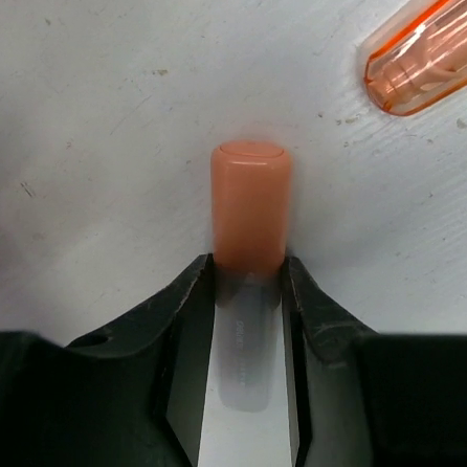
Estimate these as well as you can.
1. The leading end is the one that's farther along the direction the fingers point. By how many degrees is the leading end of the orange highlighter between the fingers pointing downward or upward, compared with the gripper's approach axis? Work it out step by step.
Ends: upper 257,141; lower 240,410
Axis, lower to upper (right, down, forward): [0.03, -0.82, -0.58]
Fingers: [0.05, -0.79, 0.60]
Result: Up by 72 degrees
